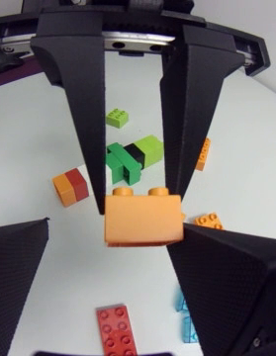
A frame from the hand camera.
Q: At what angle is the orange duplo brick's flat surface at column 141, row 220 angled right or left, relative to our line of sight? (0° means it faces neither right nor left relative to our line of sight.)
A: 9 degrees right
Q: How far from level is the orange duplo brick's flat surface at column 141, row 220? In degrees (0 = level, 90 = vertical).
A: 22 degrees
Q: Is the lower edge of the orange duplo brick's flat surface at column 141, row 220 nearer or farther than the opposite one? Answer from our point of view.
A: Nearer
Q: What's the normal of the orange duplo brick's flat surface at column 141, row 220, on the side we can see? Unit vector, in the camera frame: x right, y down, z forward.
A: (0.13, -0.33, -0.94)
